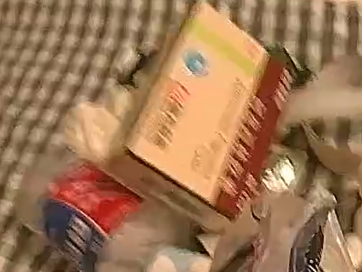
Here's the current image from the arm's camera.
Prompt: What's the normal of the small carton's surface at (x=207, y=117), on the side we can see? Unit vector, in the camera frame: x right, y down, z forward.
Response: (0.48, -0.30, -0.83)

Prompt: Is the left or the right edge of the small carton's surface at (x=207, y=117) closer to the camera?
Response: The left edge

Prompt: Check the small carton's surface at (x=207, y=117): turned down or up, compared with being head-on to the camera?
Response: Up

